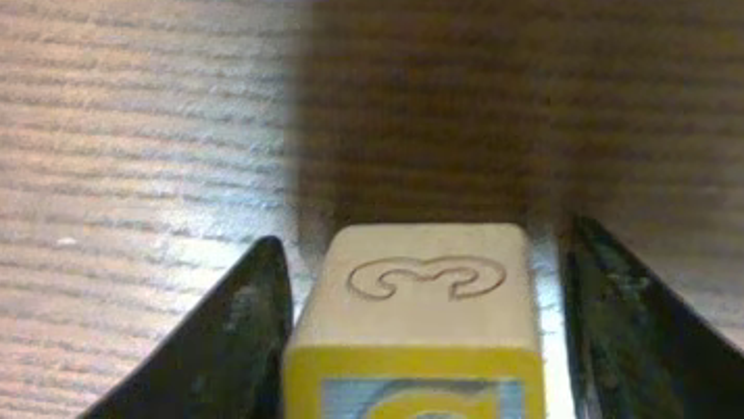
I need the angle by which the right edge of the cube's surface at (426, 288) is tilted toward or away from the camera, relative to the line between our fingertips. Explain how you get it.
Normal (right, down, forward): [-0.05, -0.91, -0.41]
Line between the fingertips: [1.00, 0.01, -0.06]
Result: 2 deg toward the camera
